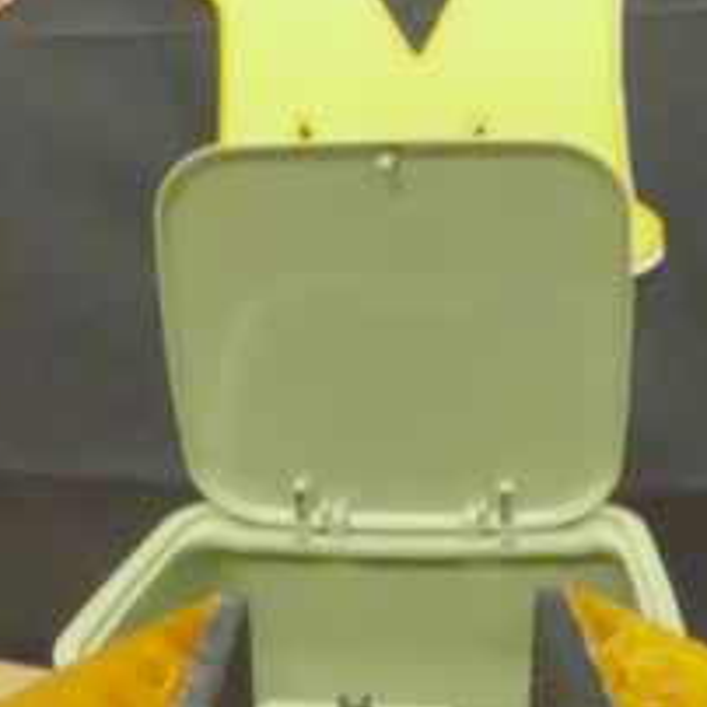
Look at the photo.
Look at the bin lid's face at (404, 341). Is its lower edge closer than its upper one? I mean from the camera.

Nope.

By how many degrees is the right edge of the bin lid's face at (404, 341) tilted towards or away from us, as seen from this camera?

5° towards.

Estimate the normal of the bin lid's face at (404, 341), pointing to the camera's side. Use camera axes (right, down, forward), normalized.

x=-0.12, y=0.31, z=-0.94

